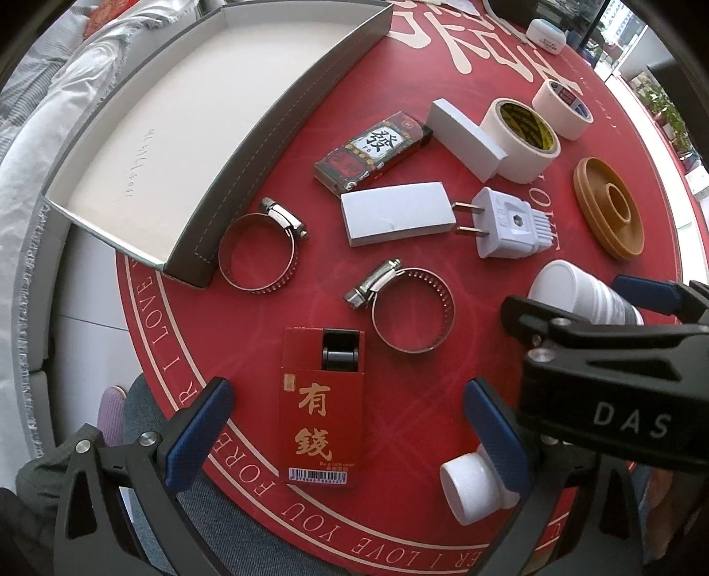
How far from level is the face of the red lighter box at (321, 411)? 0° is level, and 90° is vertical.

1°

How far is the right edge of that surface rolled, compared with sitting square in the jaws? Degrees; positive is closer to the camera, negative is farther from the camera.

0

